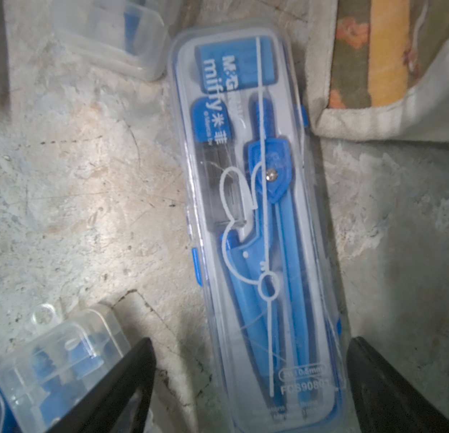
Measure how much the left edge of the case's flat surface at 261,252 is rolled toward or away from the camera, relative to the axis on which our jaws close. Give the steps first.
Normal (right, down, forward): (-0.05, 0.01, -1.00)
Line between the fingertips: (1.00, 0.01, -0.09)
Result: Toward by 2°.
